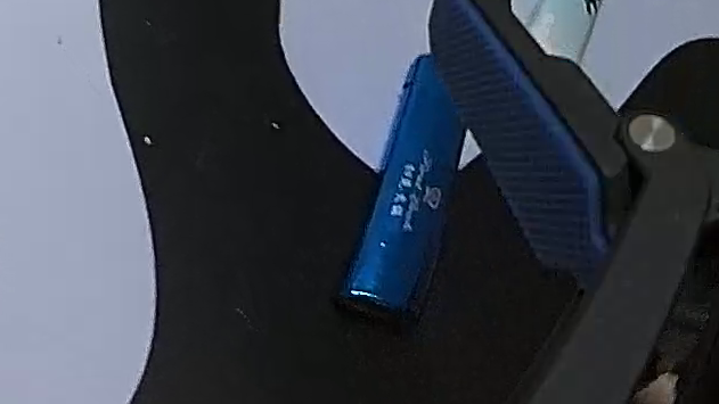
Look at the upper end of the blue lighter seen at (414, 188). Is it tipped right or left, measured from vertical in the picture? right
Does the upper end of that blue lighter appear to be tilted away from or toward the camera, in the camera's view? away
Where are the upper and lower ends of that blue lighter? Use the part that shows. (441, 56) and (378, 317)
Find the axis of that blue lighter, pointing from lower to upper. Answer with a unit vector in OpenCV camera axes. (0.22, -0.90, 0.37)
